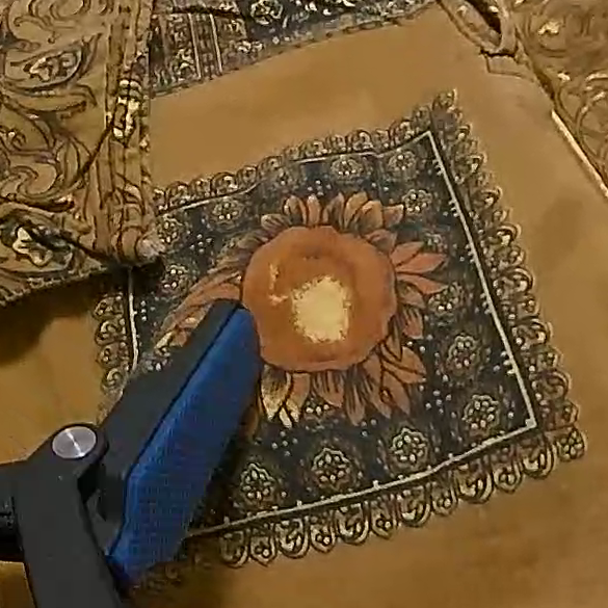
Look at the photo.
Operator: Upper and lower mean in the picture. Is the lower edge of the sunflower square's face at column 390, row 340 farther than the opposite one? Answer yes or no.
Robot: no
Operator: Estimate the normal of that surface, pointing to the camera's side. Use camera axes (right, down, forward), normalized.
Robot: (-0.14, -0.50, -0.86)
